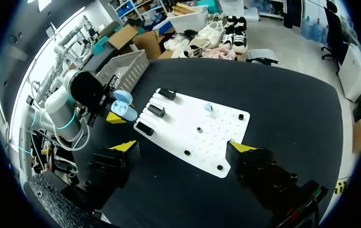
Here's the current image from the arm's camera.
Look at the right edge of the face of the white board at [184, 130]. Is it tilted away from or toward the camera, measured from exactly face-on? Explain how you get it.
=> Normal (right, down, forward): x=-0.36, y=-0.44, z=-0.82
Result: Toward the camera
